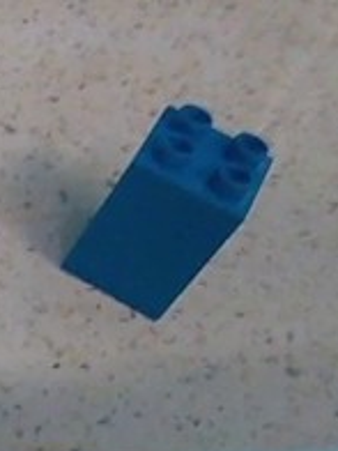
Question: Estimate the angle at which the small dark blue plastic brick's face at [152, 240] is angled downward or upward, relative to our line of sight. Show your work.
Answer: Normal (right, down, forward): (-0.22, 0.49, -0.84)
Result: 31 degrees down

